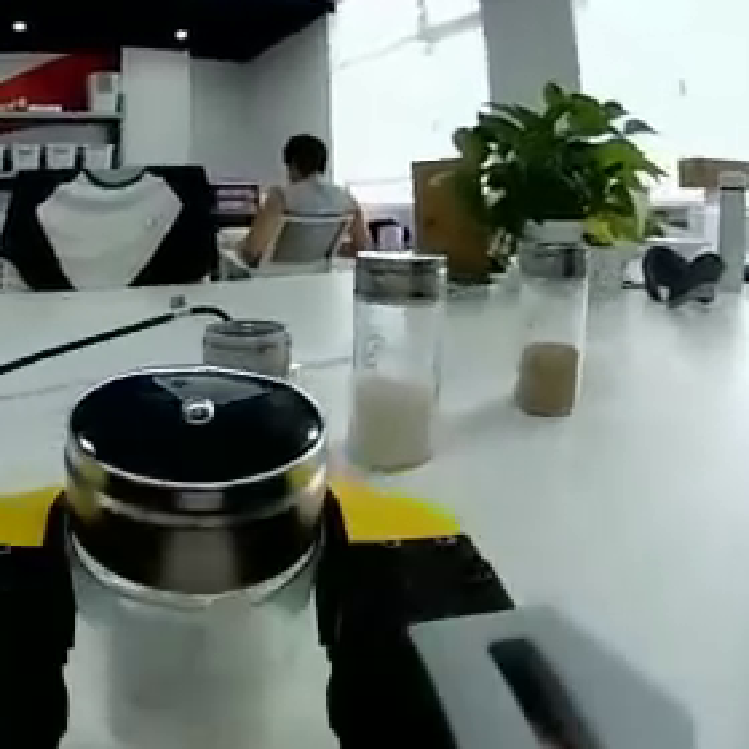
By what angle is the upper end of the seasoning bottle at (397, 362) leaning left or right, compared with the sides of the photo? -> Right by 1 degree
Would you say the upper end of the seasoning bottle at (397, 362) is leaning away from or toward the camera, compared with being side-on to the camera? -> Toward
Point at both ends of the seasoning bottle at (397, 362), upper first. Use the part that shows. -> (397, 253) and (392, 471)
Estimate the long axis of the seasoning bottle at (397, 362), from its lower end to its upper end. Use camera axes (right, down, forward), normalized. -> [0.00, -0.95, -0.31]
